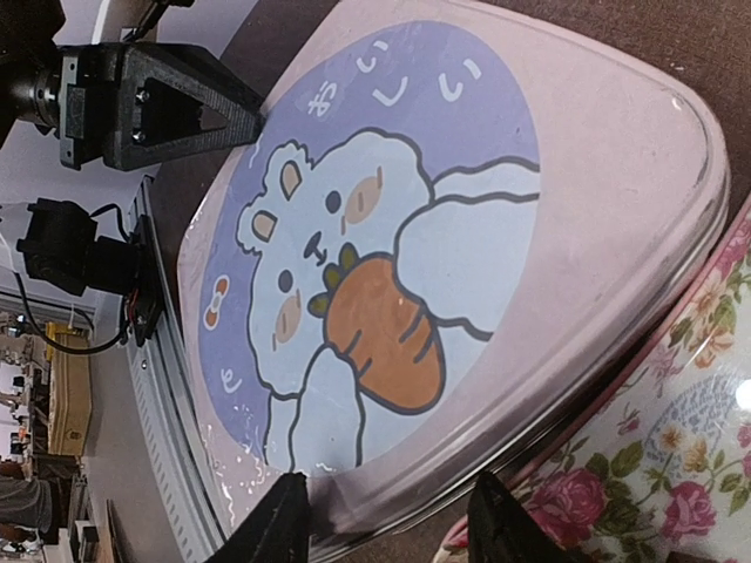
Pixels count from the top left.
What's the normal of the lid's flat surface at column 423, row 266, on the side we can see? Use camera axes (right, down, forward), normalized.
[-0.67, -0.22, -0.71]
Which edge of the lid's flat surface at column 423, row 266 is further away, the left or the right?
left
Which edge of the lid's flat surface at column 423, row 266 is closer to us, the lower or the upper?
lower
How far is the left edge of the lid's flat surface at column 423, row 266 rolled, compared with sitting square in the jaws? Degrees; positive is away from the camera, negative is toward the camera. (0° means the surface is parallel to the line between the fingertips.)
40
